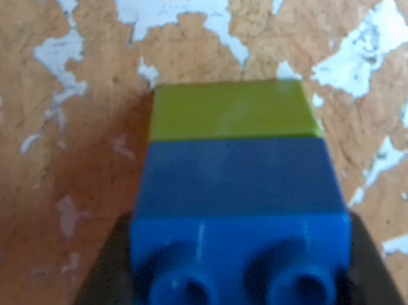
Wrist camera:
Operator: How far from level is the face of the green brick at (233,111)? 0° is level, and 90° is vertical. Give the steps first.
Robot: Normal (right, down, forward): (-0.05, -0.85, -0.52)
Up: (0.05, 0.55, -0.83)
Result: 88°
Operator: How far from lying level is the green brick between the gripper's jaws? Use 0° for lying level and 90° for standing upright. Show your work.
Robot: Ends: right (320,107); left (149,114)
Axis, left to right (right, down, forward): (1.00, -0.03, -0.04)
Up: (0.05, 0.55, -0.83)
Result: 4°
